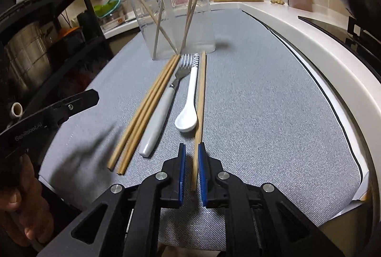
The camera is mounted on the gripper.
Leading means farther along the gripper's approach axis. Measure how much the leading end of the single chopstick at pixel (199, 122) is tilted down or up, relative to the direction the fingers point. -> Up by 34°
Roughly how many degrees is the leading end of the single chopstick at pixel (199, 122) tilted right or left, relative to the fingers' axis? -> Right by 7°
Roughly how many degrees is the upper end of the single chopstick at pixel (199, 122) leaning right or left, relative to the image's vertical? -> Right by 4°
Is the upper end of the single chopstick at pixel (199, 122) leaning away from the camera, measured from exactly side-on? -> Yes
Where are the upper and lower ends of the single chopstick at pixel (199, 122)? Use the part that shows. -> (203, 52) and (193, 191)
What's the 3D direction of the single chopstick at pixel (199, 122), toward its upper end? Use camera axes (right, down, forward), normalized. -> (0.10, -0.81, 0.57)
